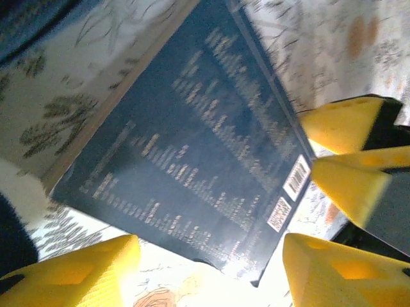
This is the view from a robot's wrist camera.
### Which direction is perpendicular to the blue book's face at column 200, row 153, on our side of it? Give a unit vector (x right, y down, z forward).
x=0.63, y=0.25, z=-0.74

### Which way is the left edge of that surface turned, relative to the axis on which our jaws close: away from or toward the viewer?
toward the viewer

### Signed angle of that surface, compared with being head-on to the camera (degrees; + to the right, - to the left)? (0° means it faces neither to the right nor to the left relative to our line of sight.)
39

